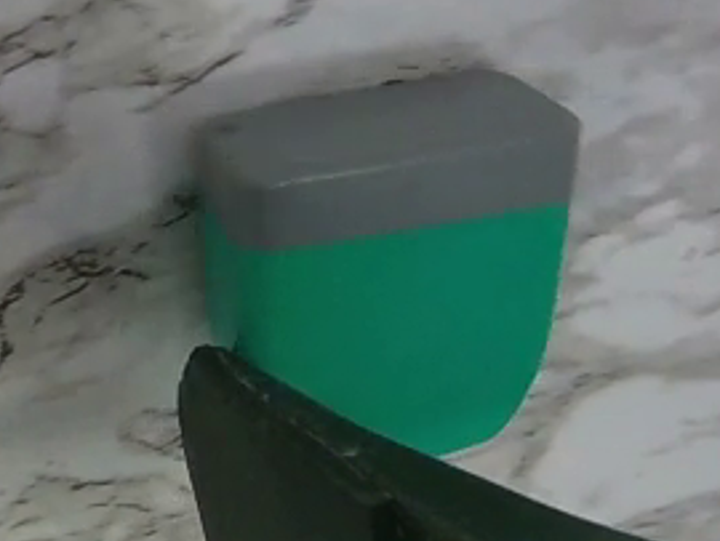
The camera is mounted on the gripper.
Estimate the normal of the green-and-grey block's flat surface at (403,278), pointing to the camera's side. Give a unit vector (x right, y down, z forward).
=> [0.42, 0.42, -0.80]
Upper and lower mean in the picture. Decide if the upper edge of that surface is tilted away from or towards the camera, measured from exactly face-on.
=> Towards.
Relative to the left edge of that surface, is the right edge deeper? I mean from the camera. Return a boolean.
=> True
